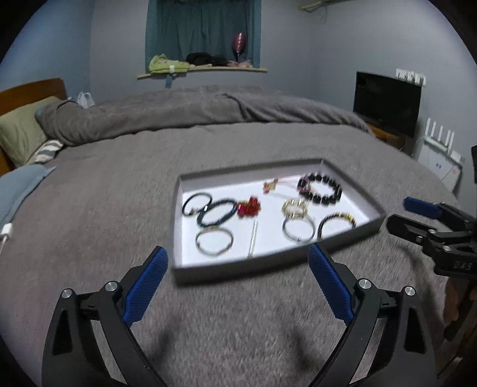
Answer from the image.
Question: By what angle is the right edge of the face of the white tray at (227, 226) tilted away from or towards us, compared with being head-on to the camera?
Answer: 5 degrees towards

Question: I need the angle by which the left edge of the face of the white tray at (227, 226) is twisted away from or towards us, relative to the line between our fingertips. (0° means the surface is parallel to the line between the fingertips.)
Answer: 2 degrees away

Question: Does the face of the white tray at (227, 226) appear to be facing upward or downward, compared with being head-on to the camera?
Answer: up

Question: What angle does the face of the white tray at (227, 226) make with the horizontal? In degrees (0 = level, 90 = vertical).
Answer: 0 degrees

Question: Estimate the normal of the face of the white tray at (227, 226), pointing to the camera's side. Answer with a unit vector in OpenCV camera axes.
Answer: [-0.02, -0.82, -0.57]

